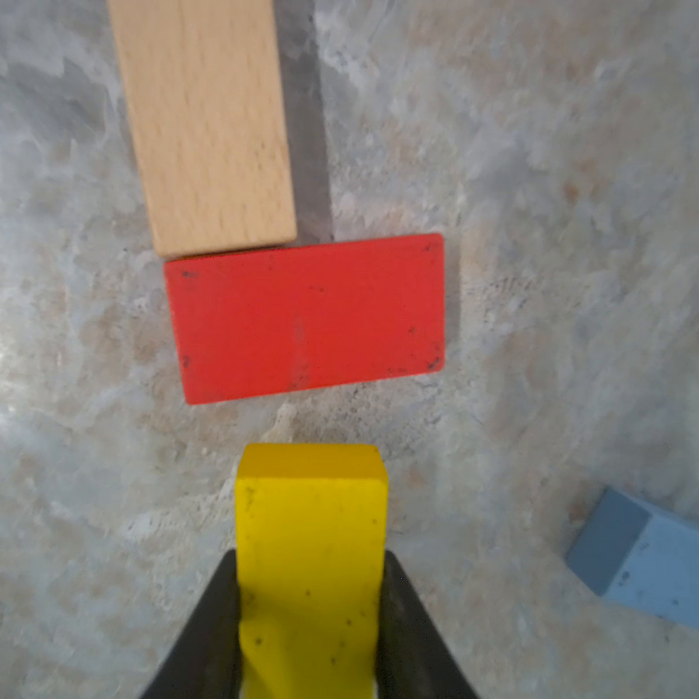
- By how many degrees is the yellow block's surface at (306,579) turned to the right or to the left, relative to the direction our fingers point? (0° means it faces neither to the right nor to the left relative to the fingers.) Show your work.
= Normal (right, down, forward): x=0.10, y=0.12, z=-0.99
Fingers: x=-0.07, y=-0.45, z=0.89
Result: to the right by 1°
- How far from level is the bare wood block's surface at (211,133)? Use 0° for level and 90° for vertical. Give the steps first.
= Normal (right, down, forward): x=0.21, y=0.23, z=-0.95
Up: x=0.23, y=0.25, z=-0.94
Result: 2°
